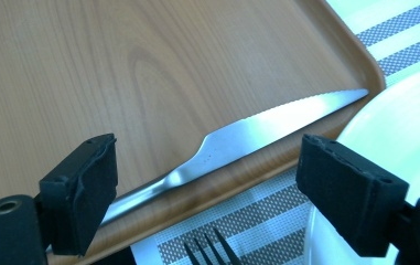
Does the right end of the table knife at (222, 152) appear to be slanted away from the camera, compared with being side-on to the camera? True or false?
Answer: True.
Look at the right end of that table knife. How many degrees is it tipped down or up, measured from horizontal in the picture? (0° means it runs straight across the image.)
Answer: Up by 28 degrees.
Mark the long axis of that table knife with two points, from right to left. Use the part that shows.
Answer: (359, 79) and (99, 217)
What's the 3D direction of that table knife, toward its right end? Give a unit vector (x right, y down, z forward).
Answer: x=0.88, y=-0.47, z=0.10
